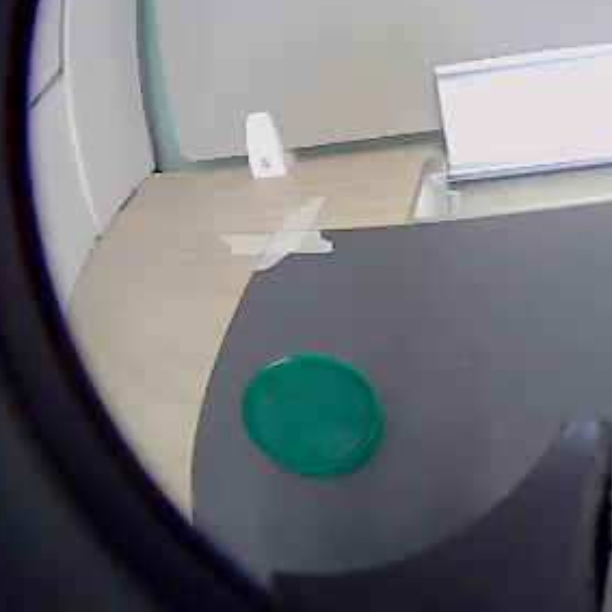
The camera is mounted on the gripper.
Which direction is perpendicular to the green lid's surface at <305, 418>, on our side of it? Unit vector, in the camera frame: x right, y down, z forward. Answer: (-0.34, -0.76, -0.55)
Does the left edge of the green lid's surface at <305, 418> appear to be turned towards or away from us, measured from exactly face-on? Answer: away
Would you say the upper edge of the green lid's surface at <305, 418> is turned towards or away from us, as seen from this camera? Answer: away
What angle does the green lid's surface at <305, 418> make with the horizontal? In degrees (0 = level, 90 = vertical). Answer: 2°
